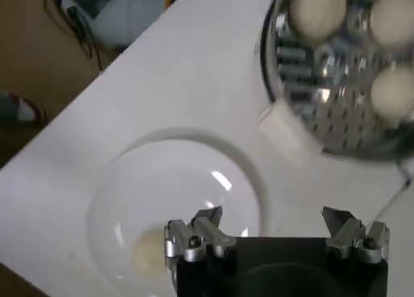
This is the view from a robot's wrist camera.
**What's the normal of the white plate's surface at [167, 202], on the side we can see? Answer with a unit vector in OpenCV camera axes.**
(-0.03, 0.08, -1.00)

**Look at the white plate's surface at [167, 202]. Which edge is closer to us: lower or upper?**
the upper edge

